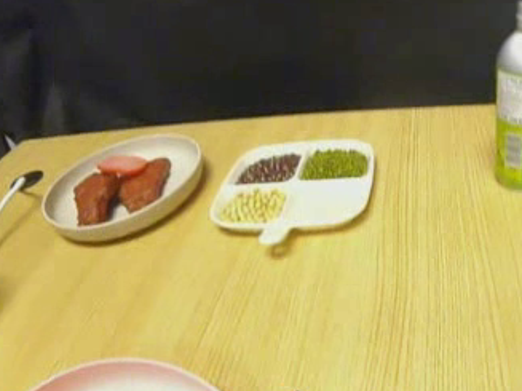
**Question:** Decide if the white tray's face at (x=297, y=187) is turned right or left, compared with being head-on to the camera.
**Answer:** left

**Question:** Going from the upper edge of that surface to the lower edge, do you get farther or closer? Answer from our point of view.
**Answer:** closer

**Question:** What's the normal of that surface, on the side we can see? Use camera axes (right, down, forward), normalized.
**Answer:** x=-0.26, y=-0.82, z=-0.51

